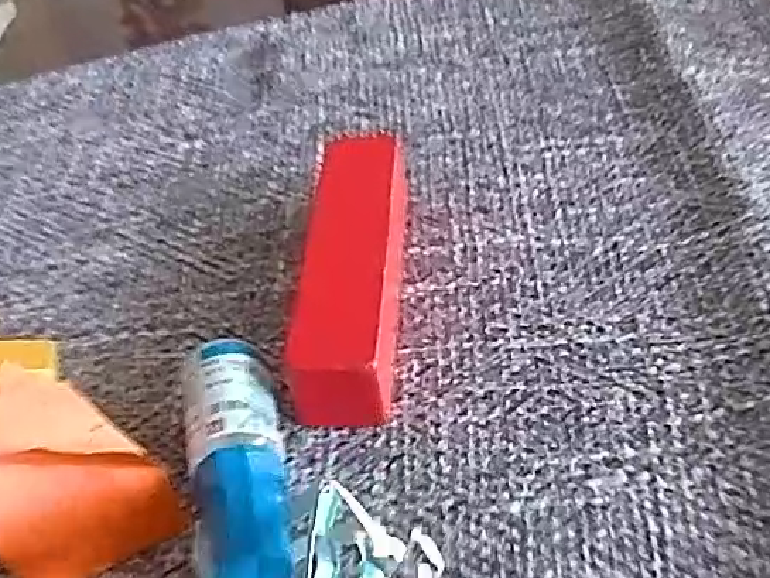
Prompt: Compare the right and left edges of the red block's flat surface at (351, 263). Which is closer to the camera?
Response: The right edge

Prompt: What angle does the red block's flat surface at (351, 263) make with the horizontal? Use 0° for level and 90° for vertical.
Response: 2 degrees

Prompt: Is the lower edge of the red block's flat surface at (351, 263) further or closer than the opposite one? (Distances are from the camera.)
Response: Closer

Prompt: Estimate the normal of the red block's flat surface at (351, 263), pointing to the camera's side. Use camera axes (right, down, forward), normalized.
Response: [-0.12, -0.70, -0.71]

